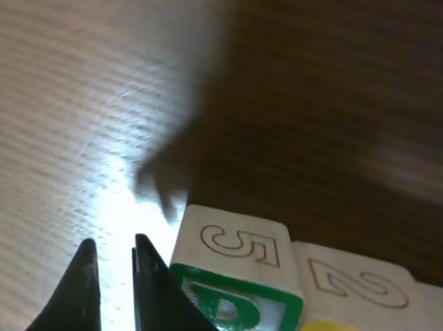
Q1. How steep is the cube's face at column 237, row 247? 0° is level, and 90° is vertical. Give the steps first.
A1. Normal (right, down, forward): [0.18, -0.91, -0.37]
Up: [-0.05, 0.36, -0.93]
Result: 90°.

